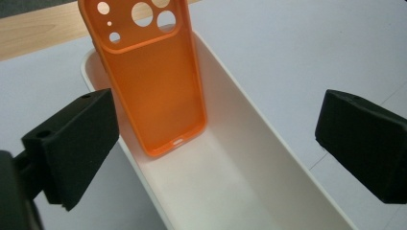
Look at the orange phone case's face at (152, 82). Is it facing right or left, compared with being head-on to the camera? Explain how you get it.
Normal (right, down, forward): x=0.51, y=0.45, z=-0.73
Result: right
